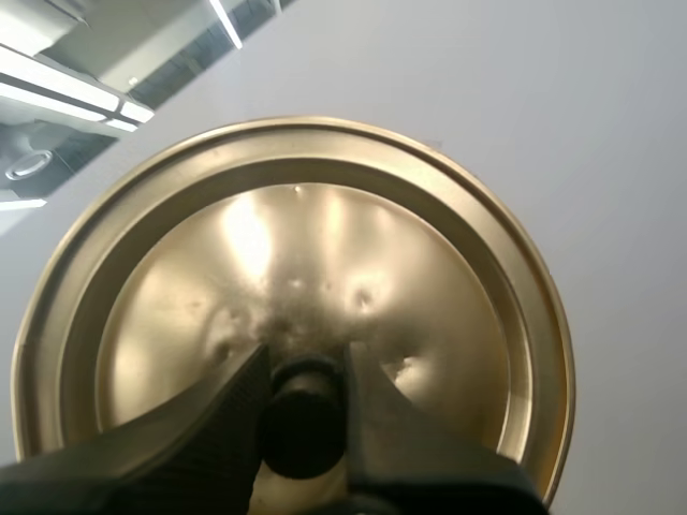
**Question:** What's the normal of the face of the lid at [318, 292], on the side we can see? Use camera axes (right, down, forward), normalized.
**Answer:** x=0.03, y=-0.02, z=-1.00

